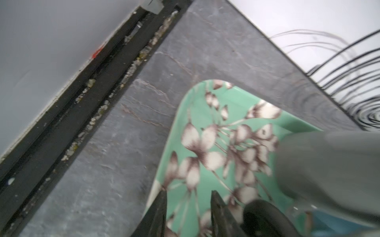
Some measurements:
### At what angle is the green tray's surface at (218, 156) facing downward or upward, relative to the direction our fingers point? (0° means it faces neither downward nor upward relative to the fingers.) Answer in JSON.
{"direction": "up", "degrees": 35}

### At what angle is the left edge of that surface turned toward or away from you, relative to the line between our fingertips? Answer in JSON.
{"direction": "toward", "degrees": 16}

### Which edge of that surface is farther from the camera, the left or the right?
Right.

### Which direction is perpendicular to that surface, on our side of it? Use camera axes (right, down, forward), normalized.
(0.30, -0.15, -0.94)

